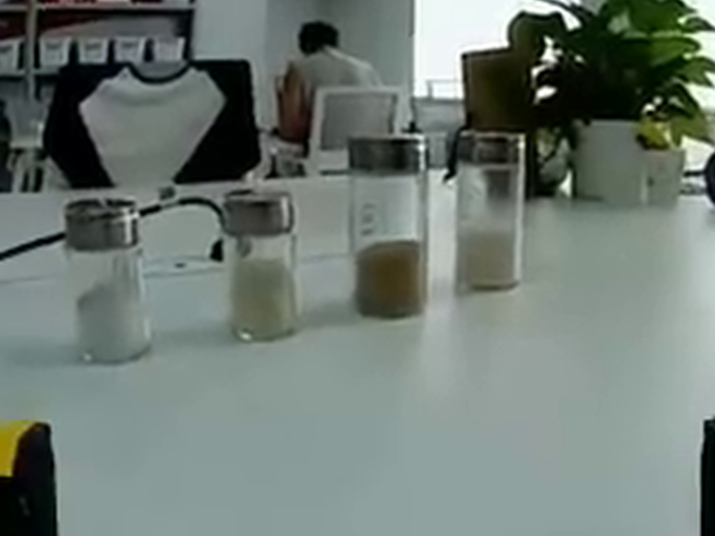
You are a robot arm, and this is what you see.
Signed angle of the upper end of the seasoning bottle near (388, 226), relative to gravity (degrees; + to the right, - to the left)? -3
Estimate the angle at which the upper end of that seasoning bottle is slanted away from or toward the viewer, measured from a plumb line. 0 deg
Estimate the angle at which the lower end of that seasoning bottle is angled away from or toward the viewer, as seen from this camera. 11 deg away
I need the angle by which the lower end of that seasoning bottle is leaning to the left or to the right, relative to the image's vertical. 3 deg right
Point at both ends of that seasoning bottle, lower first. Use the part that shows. (393, 316) and (384, 136)
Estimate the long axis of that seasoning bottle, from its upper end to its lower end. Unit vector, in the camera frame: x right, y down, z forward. [0.06, 0.97, 0.25]
